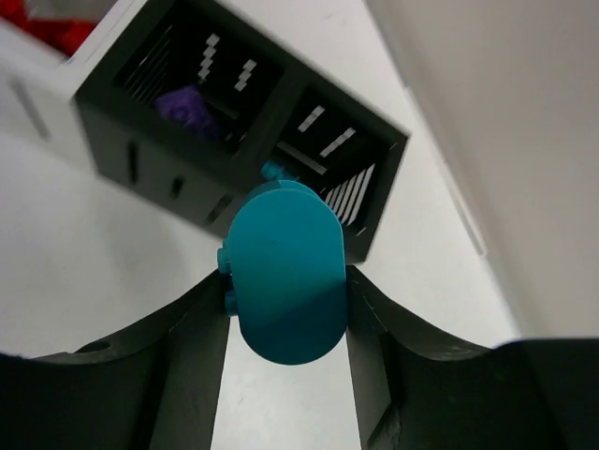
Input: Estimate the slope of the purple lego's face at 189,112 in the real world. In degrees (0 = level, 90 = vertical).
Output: 12 degrees.
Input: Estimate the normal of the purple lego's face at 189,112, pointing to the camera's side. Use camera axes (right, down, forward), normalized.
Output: (0.28, -0.04, -0.96)
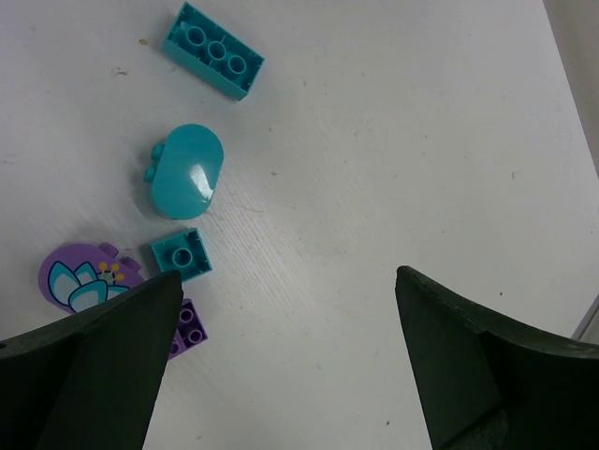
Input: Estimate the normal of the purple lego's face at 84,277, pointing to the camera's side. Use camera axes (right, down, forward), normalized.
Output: (0.47, -0.02, -0.88)
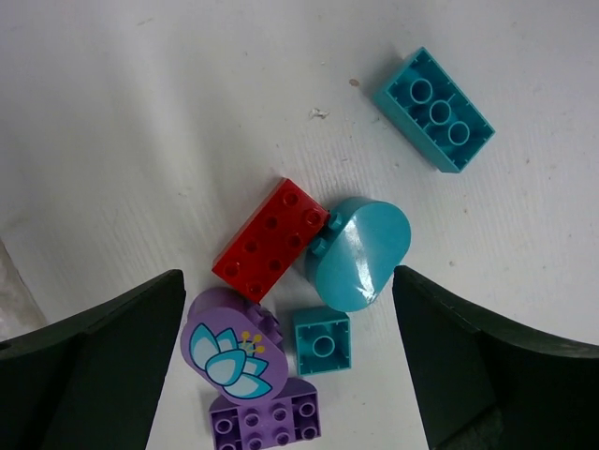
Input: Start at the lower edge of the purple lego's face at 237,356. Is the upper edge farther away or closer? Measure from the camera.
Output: Closer.
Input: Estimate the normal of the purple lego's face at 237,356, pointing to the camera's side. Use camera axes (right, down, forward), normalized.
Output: (0.18, 0.14, -0.97)
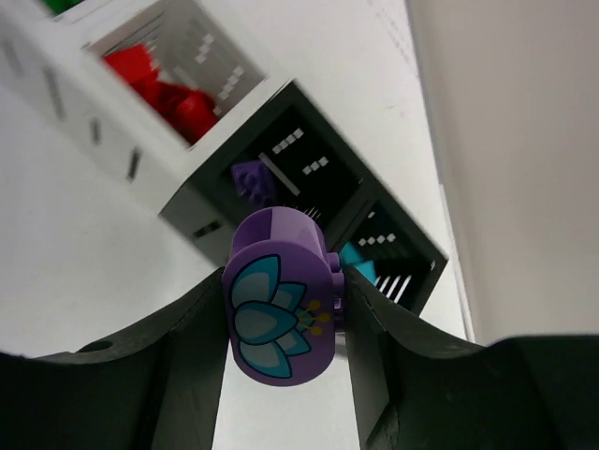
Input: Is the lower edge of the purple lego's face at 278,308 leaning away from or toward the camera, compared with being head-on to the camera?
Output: Away.
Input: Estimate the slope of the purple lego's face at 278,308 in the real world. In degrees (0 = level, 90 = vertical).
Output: 37 degrees.
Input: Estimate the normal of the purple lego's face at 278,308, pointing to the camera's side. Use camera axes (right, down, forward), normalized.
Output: (-0.03, 0.26, -0.97)
